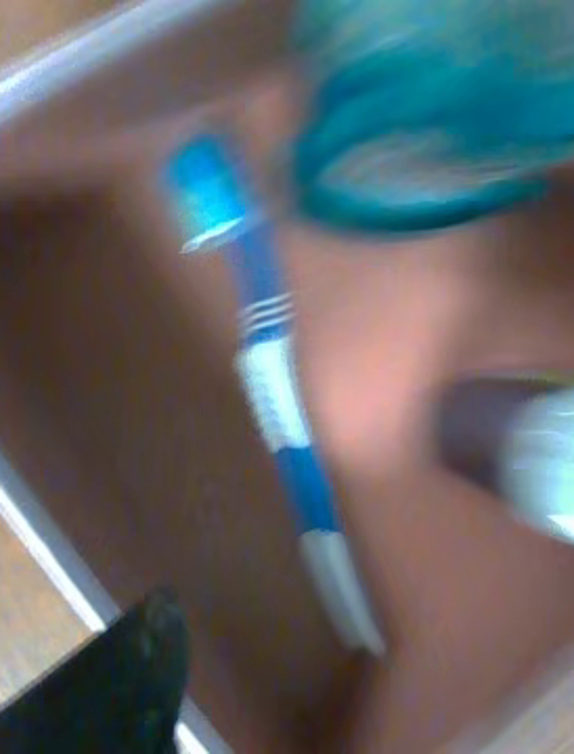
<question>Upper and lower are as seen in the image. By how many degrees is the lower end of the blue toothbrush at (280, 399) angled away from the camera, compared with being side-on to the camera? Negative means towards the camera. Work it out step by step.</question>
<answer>Ends: lower (355, 663); upper (206, 135)
Axis, upper to lower (right, down, forward): x=0.27, y=0.96, z=0.05
Result: 5</answer>
